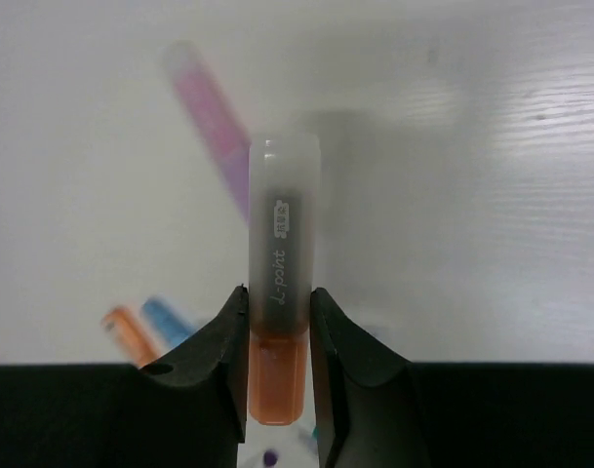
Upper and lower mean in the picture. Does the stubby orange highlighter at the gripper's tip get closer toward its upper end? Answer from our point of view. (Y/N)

Y

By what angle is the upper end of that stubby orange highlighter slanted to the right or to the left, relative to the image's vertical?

3 degrees right

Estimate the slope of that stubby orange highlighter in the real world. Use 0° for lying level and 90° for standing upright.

6 degrees

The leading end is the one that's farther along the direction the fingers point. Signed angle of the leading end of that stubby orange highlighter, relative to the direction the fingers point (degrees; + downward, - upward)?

-56

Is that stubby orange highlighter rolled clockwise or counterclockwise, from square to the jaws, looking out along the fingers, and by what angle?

4 degrees CW

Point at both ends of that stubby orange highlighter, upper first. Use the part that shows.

(290, 134) and (273, 424)

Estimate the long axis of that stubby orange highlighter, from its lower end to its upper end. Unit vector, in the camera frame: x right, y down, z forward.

x=0.07, y=-0.97, z=-0.25

